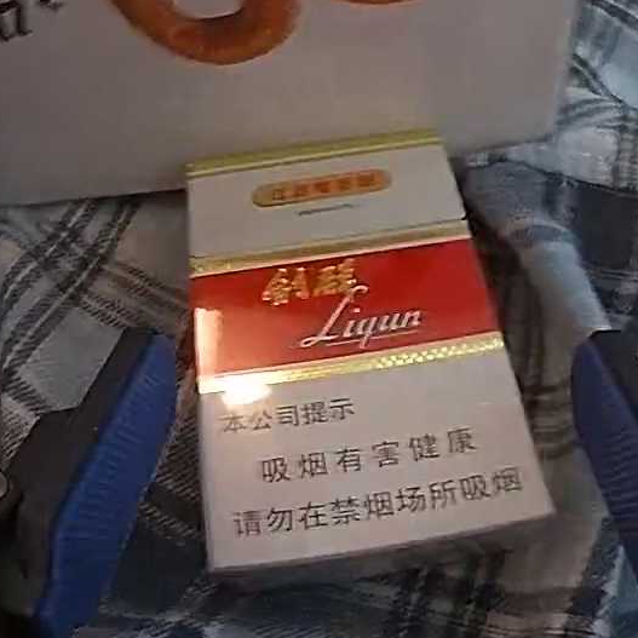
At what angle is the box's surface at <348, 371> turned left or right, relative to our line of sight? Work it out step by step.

Normal (right, down, forward): [-0.11, -0.48, -0.87]
Result: left by 5 deg

